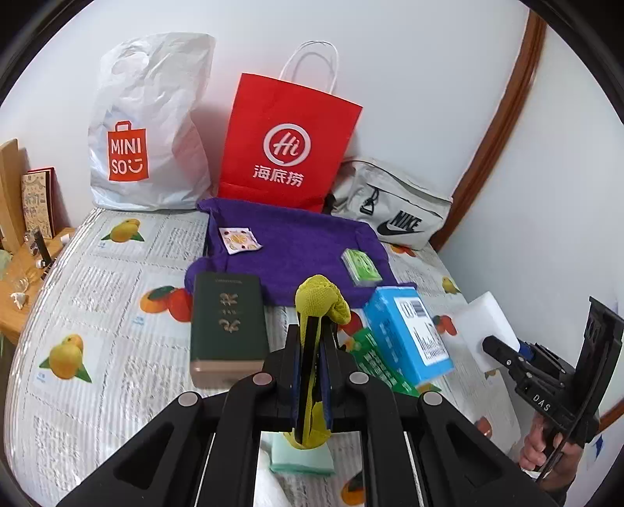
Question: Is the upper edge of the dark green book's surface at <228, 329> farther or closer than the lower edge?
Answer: Farther.

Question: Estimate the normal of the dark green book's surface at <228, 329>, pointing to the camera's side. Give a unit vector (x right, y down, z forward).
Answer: (0.32, -0.72, -0.61)

